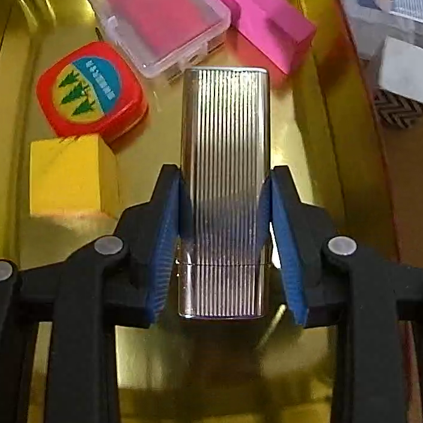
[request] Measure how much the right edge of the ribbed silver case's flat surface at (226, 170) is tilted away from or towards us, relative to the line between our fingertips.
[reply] 1° away
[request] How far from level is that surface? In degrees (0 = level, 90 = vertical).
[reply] 14°
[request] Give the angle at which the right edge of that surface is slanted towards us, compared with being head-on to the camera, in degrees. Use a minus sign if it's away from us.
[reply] -2
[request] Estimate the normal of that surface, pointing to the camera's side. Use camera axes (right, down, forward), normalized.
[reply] (0.00, 0.15, -0.99)
